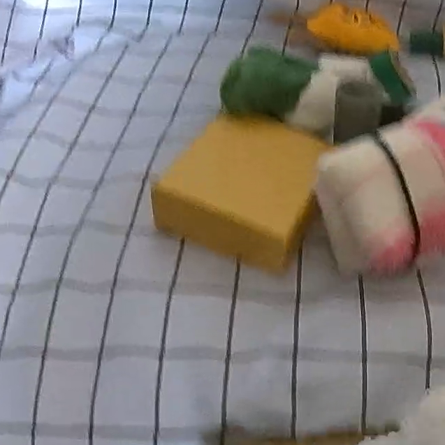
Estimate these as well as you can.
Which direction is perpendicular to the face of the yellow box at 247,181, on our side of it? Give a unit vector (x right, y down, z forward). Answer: x=-0.01, y=-0.64, z=-0.77
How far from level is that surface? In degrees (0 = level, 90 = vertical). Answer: 3°
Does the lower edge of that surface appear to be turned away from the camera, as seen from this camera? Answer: No
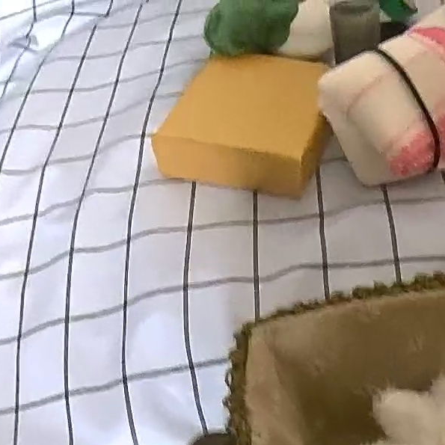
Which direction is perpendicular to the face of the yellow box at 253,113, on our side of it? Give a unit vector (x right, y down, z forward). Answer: x=-0.15, y=-0.58, z=-0.80
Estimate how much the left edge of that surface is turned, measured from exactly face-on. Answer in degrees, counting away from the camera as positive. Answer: 7
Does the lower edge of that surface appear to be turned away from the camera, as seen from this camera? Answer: No
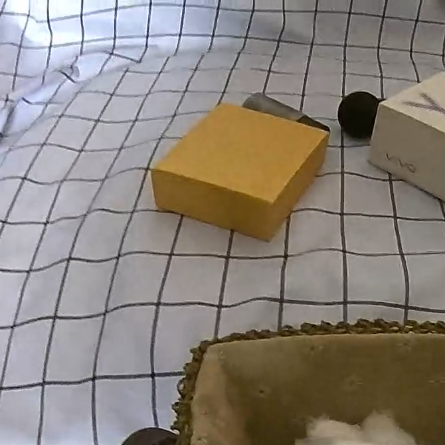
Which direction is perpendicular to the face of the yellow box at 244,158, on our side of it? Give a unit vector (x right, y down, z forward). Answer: x=-0.06, y=-0.68, z=-0.73
